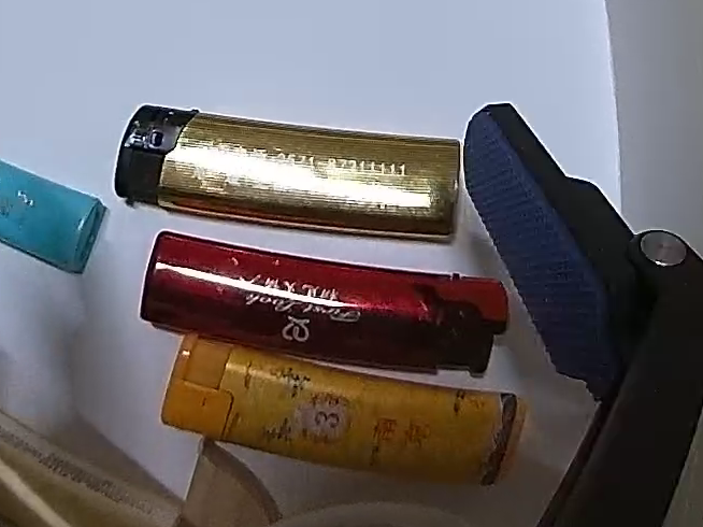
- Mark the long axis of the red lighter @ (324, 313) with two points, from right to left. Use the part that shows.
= (506, 330) and (145, 277)
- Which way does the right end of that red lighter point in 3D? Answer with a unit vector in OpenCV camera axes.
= x=0.99, y=0.16, z=0.02
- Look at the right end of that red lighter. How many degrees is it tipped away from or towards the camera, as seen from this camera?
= 0°.
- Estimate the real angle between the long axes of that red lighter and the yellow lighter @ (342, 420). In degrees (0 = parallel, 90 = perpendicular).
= 5°.
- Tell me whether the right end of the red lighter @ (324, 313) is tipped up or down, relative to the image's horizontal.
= Down.
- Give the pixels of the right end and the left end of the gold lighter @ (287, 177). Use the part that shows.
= (457, 192) and (118, 151)
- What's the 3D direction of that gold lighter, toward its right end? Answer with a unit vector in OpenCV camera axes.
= x=0.99, y=0.12, z=0.03
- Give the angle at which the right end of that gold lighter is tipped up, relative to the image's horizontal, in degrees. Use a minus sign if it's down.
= -7
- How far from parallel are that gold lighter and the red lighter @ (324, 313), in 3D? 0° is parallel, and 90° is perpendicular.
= 2°.
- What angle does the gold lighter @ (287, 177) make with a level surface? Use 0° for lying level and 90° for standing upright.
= 0°.
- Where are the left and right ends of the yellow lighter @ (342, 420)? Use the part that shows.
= (170, 373) and (517, 446)
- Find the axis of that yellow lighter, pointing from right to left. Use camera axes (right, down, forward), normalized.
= x=-0.97, y=-0.24, z=-0.01
